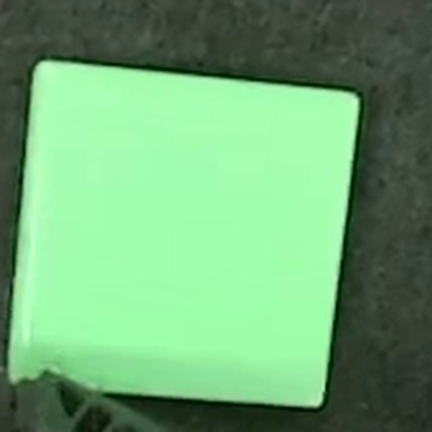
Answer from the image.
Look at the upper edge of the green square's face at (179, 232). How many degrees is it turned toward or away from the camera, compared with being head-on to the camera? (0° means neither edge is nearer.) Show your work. Normal (right, down, forward): (0.19, 0.09, -0.98)
Result: toward the camera by 6°
